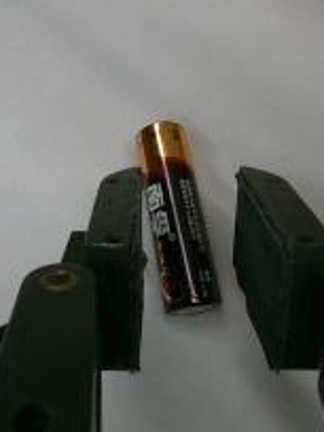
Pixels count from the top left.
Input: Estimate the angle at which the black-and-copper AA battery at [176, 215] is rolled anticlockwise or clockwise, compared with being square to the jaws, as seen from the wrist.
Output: 11 degrees anticlockwise
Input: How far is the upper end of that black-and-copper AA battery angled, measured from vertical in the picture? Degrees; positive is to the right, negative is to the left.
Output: -10
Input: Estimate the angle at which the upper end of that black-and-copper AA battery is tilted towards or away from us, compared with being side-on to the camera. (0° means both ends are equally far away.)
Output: 18 degrees away from us
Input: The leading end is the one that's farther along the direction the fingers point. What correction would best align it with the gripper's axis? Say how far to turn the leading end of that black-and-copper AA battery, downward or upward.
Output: Turn it 50 degrees downward
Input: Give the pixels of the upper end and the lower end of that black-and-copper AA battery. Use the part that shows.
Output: [159, 121] and [193, 313]
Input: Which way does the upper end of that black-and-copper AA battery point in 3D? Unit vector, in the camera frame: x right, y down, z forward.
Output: (-0.16, -0.94, 0.29)
